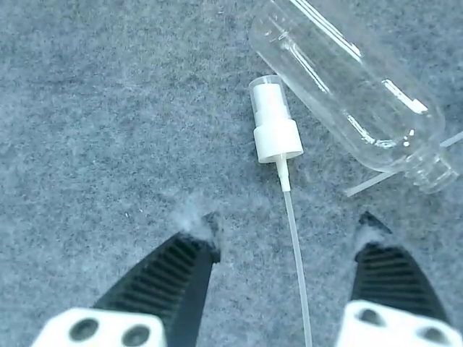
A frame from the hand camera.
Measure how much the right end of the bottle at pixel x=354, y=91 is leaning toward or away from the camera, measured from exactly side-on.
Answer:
6° toward
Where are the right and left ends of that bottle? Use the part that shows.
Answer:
x=450, y=182 and x=263, y=4
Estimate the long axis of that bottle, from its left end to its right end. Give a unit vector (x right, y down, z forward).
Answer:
[0.66, 0.73, -0.16]
